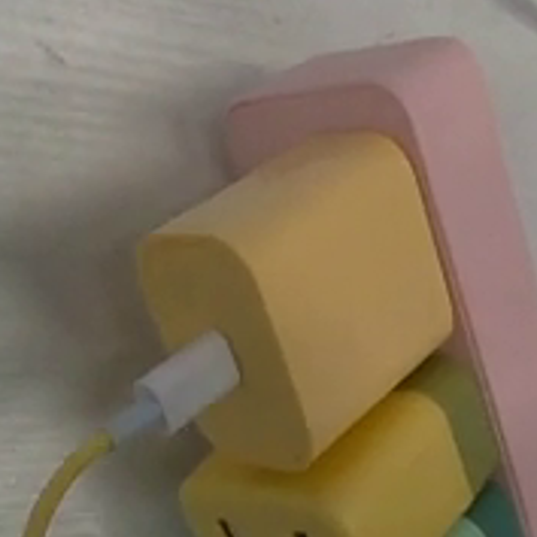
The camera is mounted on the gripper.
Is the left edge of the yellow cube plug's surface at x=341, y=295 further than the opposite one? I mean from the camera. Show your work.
Normal (right, down, forward): x=0.68, y=0.04, z=-0.73
Result: no
